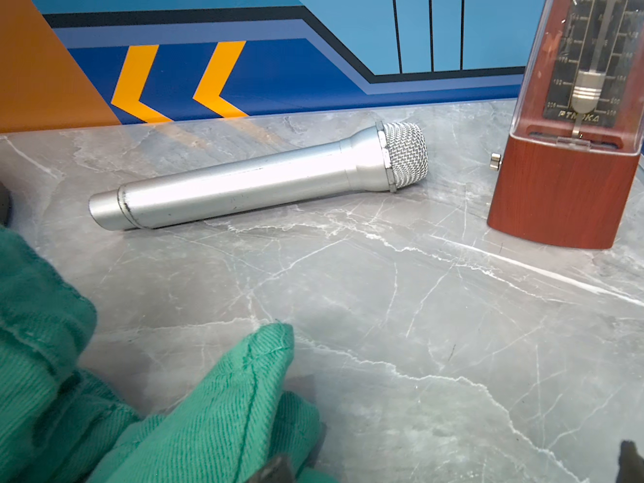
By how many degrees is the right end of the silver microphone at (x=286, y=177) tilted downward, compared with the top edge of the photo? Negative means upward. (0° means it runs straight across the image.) -12
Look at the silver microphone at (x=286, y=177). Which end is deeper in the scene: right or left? the left end
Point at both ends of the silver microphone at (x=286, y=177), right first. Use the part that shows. (x=426, y=147) and (x=93, y=218)
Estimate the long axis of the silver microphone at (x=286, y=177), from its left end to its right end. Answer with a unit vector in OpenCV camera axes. x=0.94, y=-0.24, z=-0.24
